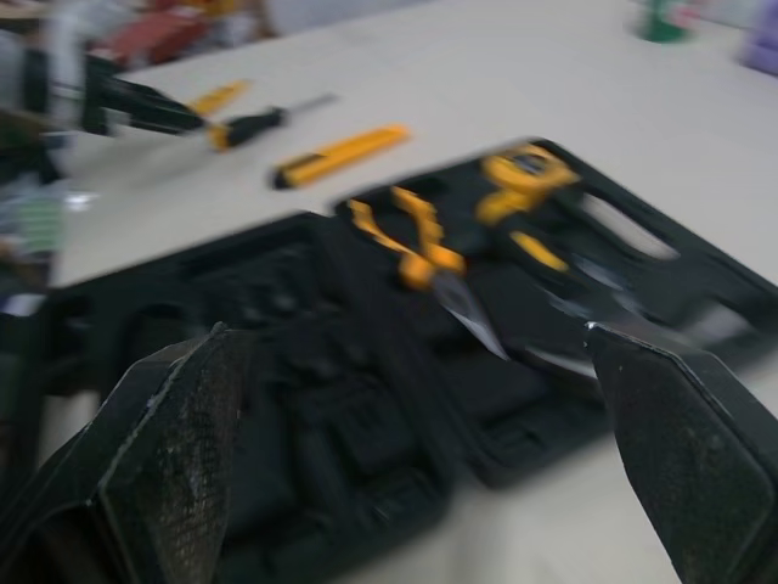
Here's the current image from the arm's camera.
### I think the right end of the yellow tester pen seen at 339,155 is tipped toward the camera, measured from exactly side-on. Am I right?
nope

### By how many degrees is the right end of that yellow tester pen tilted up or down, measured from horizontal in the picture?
up by 22°

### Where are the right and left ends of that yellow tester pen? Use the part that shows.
407,127 and 272,182

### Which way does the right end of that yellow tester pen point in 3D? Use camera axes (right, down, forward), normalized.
x=0.80, y=-0.45, z=0.38

